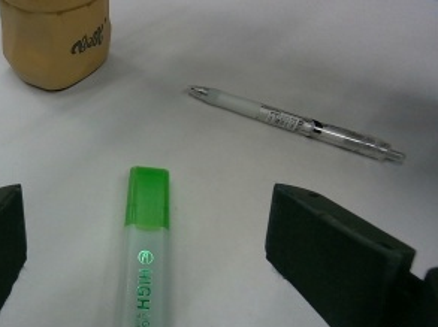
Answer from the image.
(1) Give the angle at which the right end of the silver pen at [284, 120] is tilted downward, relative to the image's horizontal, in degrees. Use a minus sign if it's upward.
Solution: 18
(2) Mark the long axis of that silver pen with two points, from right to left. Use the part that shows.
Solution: [404, 158] and [188, 89]
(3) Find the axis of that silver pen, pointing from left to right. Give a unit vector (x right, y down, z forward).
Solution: [0.93, 0.36, 0.03]
